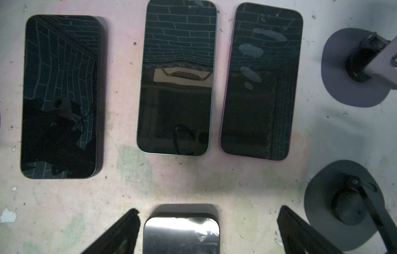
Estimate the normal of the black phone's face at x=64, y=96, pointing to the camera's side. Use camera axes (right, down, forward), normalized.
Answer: (-0.02, -0.08, -1.00)
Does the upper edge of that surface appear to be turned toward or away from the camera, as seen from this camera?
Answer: away
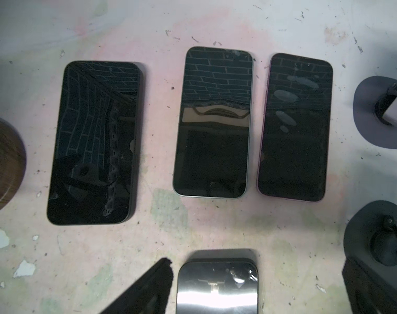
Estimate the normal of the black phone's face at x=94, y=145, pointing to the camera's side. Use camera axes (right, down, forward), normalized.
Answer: (-0.20, -0.17, -0.96)
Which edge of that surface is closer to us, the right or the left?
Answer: right
